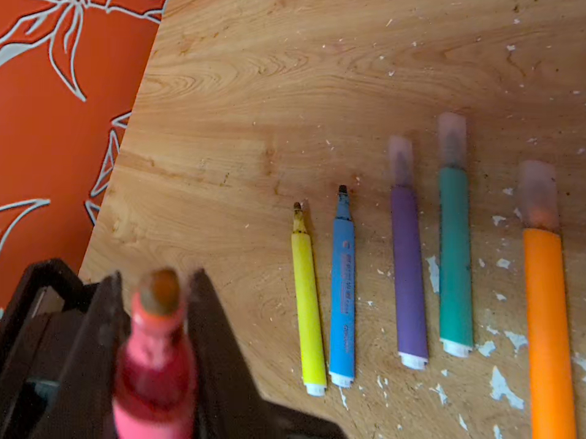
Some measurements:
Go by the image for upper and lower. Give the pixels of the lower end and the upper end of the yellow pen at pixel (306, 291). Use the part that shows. (316, 396) and (297, 202)
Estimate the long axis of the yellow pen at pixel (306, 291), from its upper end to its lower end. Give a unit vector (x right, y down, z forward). x=0.05, y=0.95, z=-0.31
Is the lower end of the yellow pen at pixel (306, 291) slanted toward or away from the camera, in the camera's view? Toward
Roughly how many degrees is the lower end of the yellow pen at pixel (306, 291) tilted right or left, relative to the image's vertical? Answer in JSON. {"direction": "right", "degrees": 6}
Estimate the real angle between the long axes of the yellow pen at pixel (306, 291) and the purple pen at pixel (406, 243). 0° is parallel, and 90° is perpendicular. 11 deg
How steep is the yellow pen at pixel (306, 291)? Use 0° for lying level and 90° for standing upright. 1 deg
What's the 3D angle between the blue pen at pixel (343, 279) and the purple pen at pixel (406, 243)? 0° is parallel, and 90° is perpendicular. 1 deg
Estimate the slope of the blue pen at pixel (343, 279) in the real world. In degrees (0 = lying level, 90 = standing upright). 0 deg
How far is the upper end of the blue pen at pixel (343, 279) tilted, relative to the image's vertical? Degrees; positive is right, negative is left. 1
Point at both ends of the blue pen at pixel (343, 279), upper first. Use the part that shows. (344, 185) and (342, 388)
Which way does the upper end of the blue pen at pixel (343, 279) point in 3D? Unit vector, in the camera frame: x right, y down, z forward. x=0.11, y=-0.98, z=0.18
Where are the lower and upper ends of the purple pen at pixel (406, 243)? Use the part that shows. (414, 369) and (399, 136)
